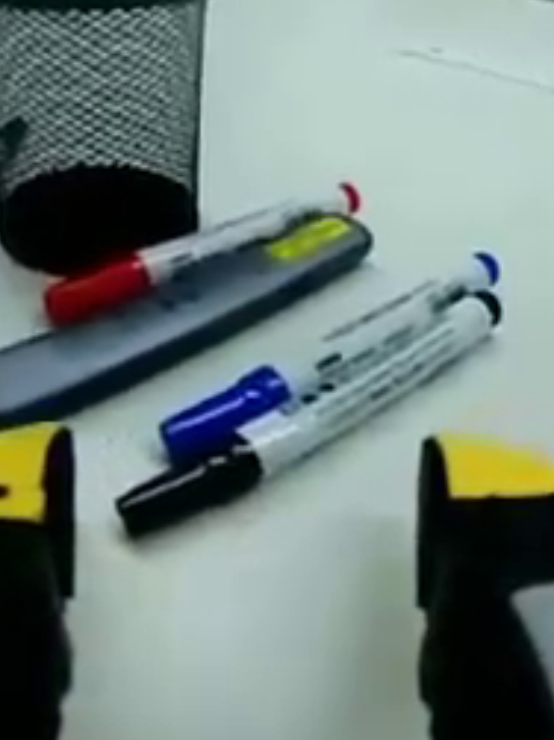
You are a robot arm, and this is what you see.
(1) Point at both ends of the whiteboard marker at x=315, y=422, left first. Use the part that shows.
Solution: x=120, y=520 and x=500, y=304
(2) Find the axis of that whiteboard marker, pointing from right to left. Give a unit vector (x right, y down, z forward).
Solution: [-0.77, 0.38, -0.51]
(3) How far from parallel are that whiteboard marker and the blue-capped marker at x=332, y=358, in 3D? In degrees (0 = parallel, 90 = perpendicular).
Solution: 2°
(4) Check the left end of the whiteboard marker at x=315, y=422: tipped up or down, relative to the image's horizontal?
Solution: down
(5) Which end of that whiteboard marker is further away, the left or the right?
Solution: right
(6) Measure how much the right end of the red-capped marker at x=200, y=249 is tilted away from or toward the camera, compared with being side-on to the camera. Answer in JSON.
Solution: {"direction": "away", "degrees": 30}
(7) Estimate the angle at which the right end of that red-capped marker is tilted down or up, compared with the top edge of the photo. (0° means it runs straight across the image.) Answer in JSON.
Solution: {"direction": "up", "degrees": 21}
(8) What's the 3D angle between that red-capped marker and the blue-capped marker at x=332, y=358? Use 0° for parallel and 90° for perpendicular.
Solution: 2°
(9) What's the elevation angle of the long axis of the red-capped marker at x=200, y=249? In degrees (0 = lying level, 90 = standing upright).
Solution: 2°
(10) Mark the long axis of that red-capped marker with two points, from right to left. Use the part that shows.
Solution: x=355, y=187 and x=45, y=308
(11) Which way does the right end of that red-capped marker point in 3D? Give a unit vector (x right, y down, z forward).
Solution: [0.75, -0.43, 0.49]
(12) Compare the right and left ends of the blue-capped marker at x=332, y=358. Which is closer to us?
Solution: left
